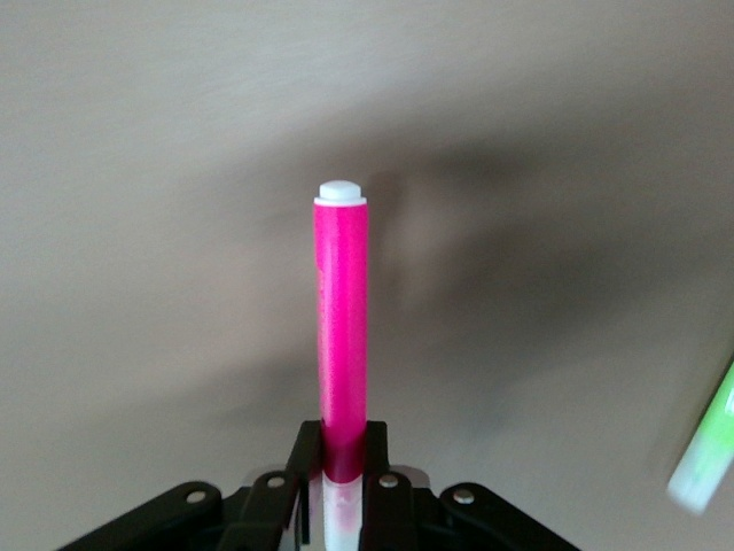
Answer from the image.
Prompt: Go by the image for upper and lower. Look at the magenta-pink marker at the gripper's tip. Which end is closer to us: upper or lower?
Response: The upper end

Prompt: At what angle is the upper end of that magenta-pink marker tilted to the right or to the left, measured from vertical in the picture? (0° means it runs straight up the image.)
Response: To the left by 1°

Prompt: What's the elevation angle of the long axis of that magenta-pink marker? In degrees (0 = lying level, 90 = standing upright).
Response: 5°

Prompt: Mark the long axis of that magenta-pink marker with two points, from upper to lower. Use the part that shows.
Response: (341,181) and (344,481)

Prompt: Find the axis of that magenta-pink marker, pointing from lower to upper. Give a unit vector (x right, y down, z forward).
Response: x=0.01, y=-0.95, z=-0.30

